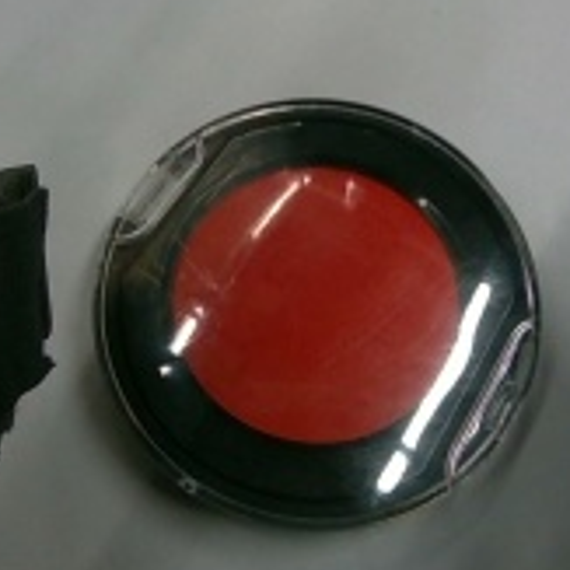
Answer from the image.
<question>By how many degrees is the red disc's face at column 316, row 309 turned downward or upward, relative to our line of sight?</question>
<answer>up by 16 degrees</answer>
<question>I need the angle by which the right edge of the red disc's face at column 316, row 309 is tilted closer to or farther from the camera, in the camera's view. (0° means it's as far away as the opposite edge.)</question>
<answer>farther by 5 degrees</answer>
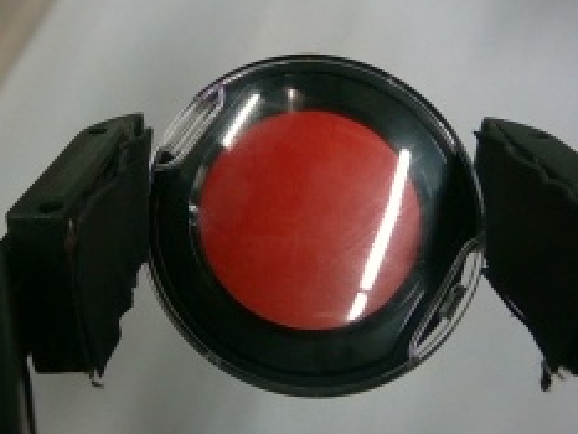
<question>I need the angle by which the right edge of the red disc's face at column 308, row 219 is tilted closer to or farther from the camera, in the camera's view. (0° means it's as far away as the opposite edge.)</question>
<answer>farther by 5 degrees</answer>
